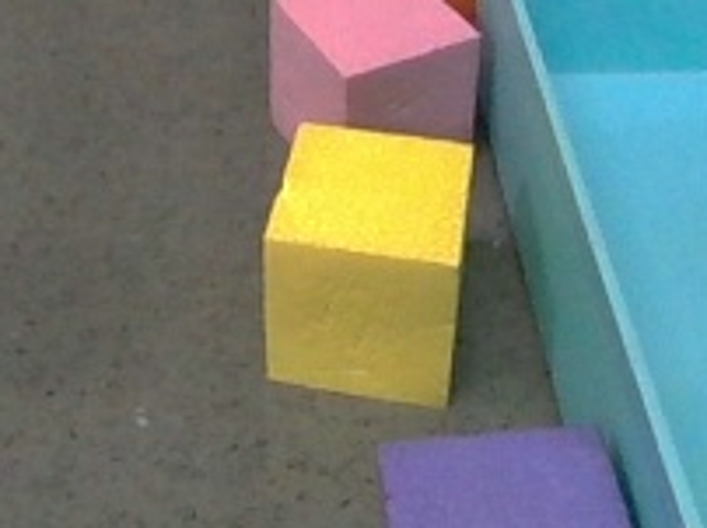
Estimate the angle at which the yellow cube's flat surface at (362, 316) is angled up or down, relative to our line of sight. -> 46° down
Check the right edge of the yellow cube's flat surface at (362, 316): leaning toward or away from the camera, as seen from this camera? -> toward the camera
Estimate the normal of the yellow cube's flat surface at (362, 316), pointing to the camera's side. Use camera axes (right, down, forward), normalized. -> [-0.17, 0.69, -0.71]
